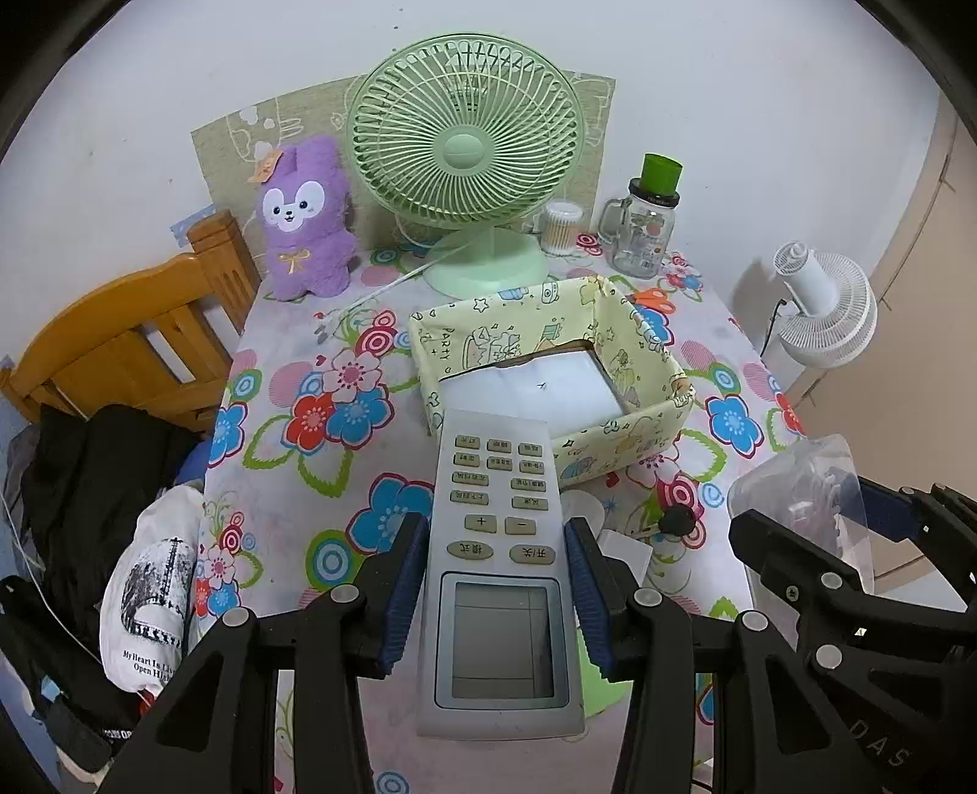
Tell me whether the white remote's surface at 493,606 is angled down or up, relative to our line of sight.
Up
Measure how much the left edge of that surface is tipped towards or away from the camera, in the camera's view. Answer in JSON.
{"direction": "towards", "degrees": 12}
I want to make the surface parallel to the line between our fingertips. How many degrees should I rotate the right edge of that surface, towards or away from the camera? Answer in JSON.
{"turn": "towards", "degrees": 10}
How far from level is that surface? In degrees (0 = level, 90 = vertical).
15°
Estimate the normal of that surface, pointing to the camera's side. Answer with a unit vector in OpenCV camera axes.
(0.19, -0.73, -0.66)
